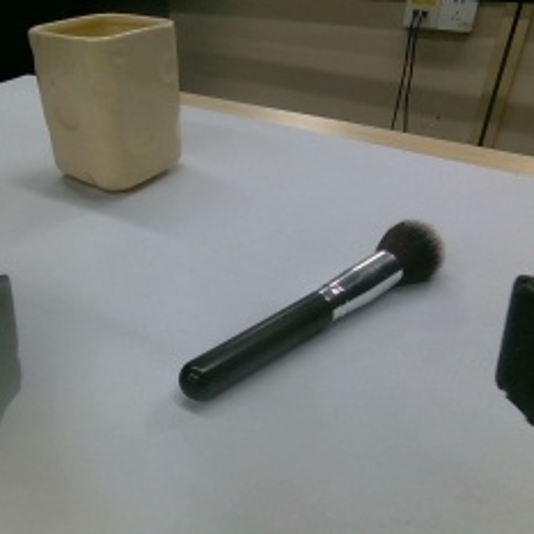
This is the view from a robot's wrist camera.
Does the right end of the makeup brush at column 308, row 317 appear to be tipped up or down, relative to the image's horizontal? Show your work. Ends: right column 438, row 237; left column 184, row 392
Result: Up
